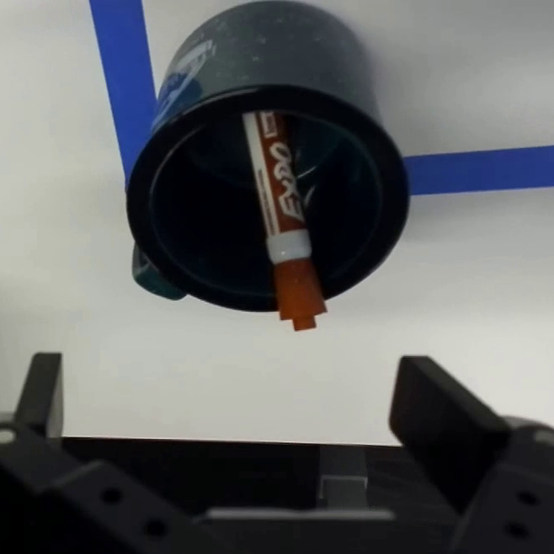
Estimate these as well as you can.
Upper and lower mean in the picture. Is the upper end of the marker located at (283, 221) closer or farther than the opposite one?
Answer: Farther
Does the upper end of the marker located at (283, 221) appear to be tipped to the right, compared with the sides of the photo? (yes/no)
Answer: No
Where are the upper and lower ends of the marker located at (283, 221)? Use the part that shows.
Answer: (260, 109) and (305, 331)
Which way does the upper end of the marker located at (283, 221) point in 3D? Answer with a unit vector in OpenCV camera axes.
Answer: x=-0.19, y=-0.98, z=0.08
